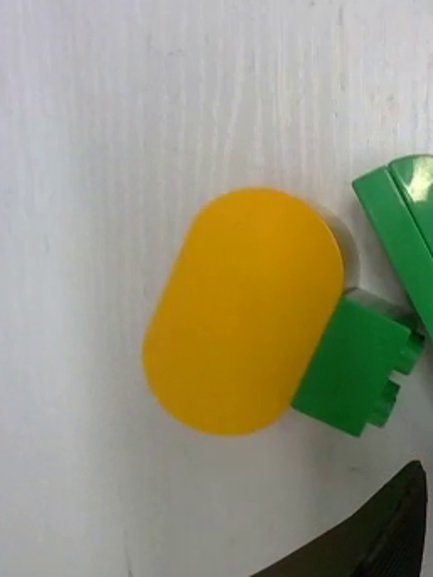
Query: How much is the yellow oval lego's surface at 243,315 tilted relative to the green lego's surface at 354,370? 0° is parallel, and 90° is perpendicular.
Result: 2 degrees.
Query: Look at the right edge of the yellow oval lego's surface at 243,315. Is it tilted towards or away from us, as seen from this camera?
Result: Towards.
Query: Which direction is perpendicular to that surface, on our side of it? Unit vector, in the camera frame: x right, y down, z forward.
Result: (-0.30, 0.06, -0.95)
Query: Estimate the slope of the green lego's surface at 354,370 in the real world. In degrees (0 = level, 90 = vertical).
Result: 2 degrees.
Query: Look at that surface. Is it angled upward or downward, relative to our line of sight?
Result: Down.
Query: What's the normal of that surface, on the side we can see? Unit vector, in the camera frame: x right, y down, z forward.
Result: (-0.29, 0.09, -0.95)
